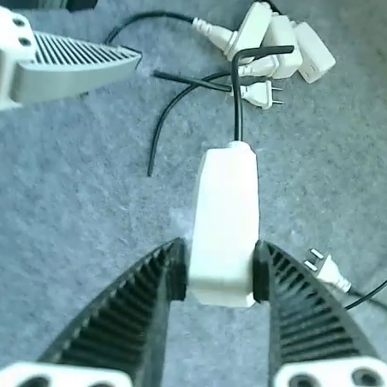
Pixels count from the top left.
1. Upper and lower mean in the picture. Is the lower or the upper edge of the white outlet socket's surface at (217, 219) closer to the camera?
the lower edge
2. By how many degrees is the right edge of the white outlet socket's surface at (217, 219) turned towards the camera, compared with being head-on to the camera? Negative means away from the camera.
1
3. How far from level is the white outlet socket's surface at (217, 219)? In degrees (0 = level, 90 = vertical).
36 degrees
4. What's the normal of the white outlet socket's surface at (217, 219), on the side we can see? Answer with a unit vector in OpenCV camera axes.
(-0.06, -0.65, -0.76)
